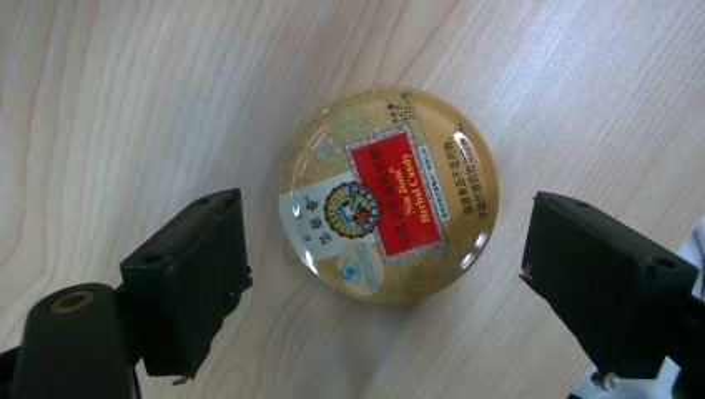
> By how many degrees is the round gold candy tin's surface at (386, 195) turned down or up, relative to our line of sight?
Down by 7 degrees.
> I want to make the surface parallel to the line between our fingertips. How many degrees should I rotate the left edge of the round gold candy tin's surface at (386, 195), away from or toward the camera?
Turn it toward the camera by 4 degrees.
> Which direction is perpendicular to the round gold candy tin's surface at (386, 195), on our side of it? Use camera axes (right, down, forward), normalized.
[-0.08, 0.14, -0.99]
